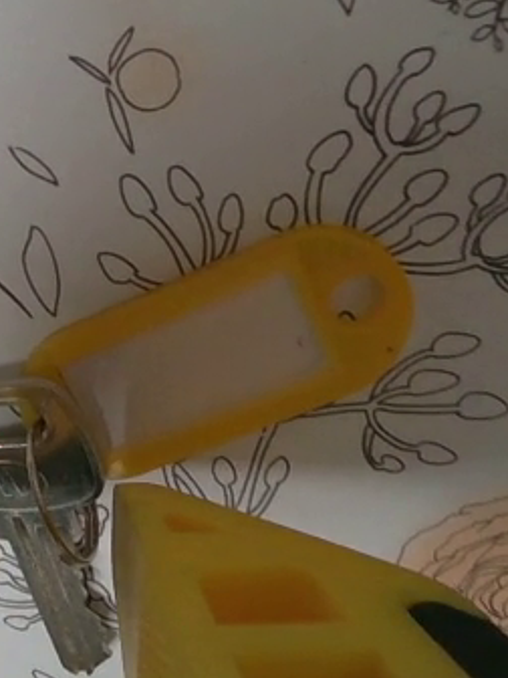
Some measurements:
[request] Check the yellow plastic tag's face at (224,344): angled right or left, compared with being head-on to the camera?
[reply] Right.
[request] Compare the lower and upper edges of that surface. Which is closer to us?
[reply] Upper.
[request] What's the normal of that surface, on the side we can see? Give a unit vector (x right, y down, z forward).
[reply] (0.15, 0.50, -0.85)
